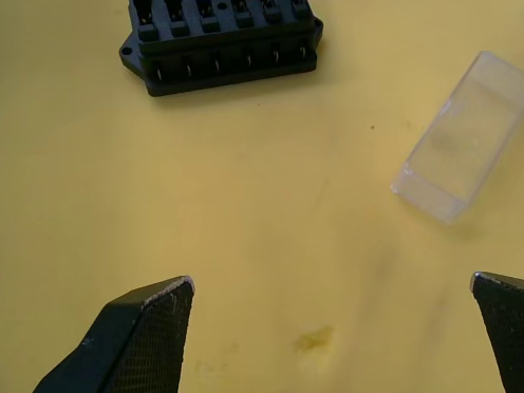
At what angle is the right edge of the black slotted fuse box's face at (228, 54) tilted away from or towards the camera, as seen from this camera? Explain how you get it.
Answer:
Normal (right, down, forward): x=0.23, y=0.64, z=-0.73
Result: away by 10 degrees
